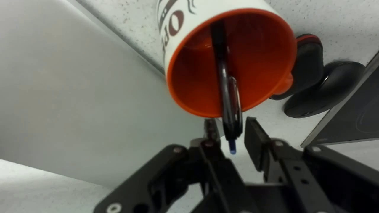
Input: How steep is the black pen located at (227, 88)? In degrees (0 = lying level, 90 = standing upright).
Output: 47 degrees
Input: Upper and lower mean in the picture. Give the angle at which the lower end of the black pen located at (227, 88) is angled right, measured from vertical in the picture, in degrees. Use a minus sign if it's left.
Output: 9
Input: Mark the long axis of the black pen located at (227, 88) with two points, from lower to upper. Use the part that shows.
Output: (238, 153) and (216, 20)
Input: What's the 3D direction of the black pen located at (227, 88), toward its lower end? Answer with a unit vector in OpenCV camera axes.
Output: (0.17, 0.99, 0.02)
